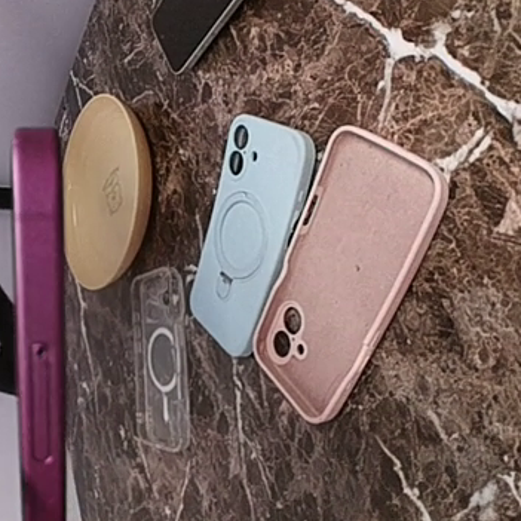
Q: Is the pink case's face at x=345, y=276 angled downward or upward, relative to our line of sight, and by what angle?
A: 0°.
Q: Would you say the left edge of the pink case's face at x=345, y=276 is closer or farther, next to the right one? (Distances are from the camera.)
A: Farther.
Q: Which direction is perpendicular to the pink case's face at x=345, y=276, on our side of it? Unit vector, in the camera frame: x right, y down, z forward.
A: [-0.74, -0.02, -0.68]
